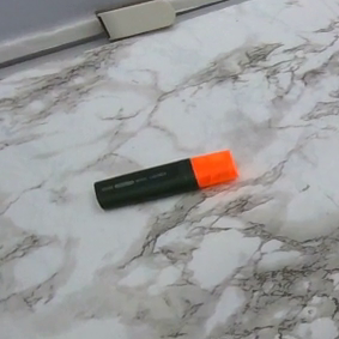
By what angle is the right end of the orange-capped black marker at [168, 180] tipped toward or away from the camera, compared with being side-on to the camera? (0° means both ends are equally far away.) toward the camera by 5°
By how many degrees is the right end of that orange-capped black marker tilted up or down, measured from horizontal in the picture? up by 14°
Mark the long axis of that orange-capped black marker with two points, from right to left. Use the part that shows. [234, 164] and [96, 197]
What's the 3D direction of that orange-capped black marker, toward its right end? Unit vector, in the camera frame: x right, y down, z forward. x=0.96, y=-0.28, z=-0.08
